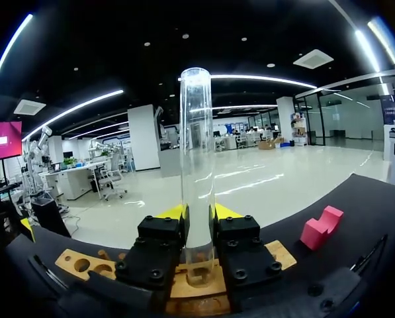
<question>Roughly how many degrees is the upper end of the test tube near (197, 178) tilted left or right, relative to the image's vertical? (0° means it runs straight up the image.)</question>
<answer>left by 1 degree</answer>
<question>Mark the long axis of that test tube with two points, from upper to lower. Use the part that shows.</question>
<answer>(196, 67) and (201, 286)</answer>
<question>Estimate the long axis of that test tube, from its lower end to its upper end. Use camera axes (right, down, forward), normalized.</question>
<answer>x=-0.02, y=-1.00, z=0.04</answer>
